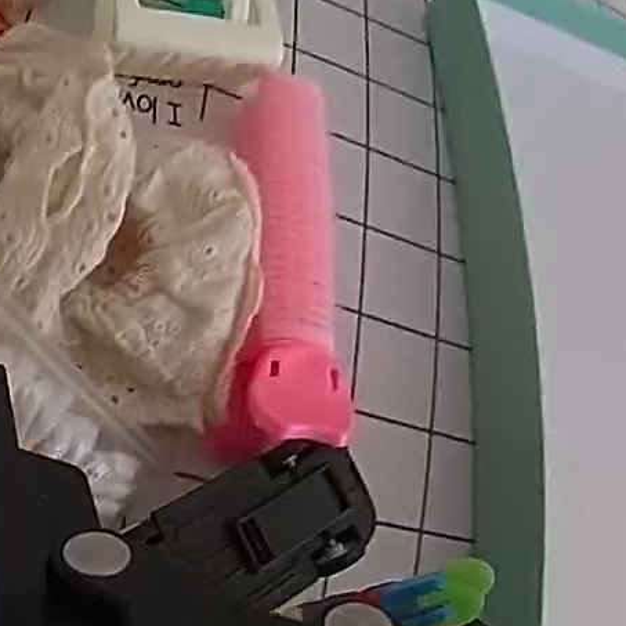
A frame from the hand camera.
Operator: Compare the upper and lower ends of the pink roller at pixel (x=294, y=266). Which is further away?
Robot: Upper
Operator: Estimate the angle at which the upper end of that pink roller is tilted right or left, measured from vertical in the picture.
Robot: Left by 2 degrees
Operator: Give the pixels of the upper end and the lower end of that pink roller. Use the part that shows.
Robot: (x=281, y=71) and (x=294, y=460)
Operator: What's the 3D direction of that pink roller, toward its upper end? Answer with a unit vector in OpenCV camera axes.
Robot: [-0.04, -0.90, 0.43]
